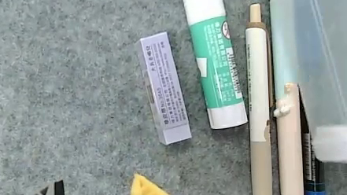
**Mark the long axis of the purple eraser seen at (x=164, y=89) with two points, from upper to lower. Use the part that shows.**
(x=150, y=35) and (x=179, y=142)

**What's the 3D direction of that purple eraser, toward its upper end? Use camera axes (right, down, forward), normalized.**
[-0.26, -0.96, -0.08]

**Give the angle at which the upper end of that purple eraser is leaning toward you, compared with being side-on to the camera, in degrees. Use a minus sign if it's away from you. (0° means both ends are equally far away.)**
3

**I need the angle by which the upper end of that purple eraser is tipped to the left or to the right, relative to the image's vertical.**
to the left by 15 degrees

